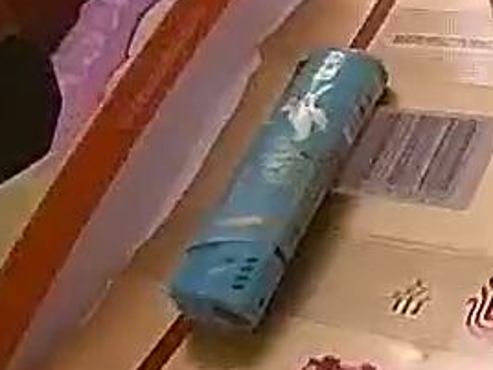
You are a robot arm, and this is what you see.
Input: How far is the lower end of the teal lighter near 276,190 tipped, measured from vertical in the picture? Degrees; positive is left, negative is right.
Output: 28
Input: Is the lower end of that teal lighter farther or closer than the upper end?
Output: Closer.
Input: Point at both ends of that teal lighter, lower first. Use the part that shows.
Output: 203,338 and 356,44
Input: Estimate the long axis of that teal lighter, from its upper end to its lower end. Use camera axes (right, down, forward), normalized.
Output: [-0.44, 0.75, -0.49]
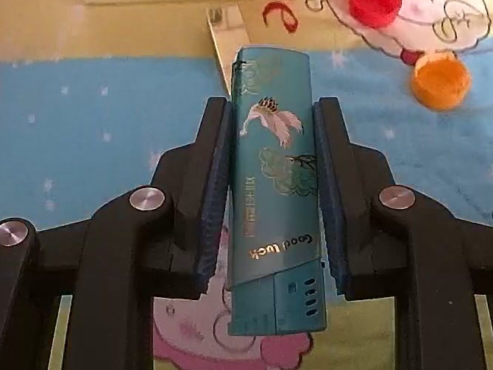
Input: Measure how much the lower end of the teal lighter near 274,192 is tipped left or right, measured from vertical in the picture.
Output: Right by 2 deg.
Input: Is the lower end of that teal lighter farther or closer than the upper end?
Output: Closer.
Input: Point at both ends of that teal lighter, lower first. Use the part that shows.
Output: 278,335 and 270,45
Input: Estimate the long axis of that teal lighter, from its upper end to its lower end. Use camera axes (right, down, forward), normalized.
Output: [0.00, 0.97, -0.24]
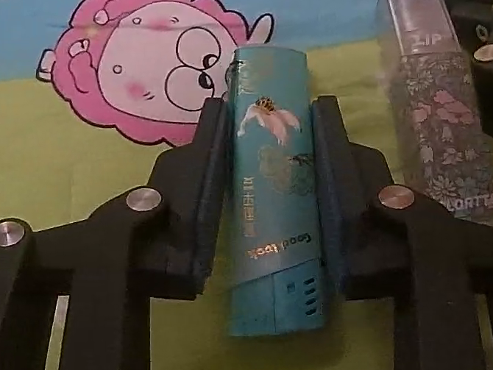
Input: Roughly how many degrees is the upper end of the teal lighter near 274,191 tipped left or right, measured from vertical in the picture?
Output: Left by 2 deg.
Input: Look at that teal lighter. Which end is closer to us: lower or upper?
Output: The lower end.
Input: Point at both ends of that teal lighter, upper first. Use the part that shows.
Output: 270,45 and 279,335
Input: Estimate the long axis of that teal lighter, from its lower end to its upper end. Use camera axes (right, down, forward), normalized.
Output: [0.00, -0.94, 0.34]
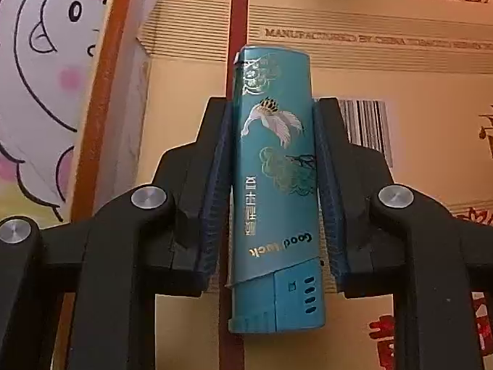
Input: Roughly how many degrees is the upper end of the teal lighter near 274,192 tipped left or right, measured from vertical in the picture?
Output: Left by 1 deg.
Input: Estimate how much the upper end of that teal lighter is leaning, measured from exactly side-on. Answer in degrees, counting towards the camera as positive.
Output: -7
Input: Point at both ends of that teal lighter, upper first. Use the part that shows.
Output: 272,45 and 276,336
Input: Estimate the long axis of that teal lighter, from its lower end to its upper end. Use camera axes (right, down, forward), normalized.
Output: [0.01, -0.99, 0.12]
